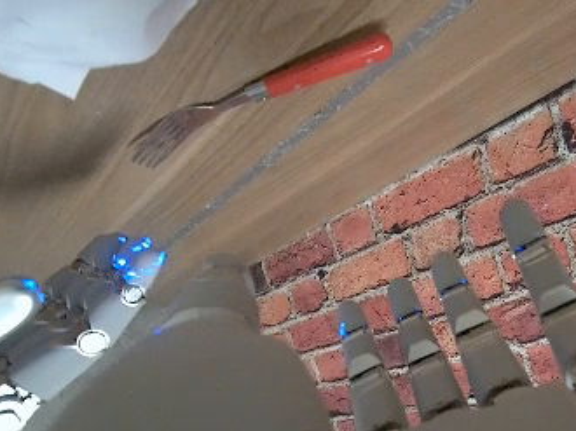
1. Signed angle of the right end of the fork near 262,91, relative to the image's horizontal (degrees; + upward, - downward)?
21
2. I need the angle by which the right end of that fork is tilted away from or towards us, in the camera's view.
towards by 23°
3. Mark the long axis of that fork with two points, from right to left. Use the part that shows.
391,41 and 123,146
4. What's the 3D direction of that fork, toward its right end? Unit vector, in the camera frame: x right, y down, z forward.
x=0.87, y=-0.28, z=-0.40
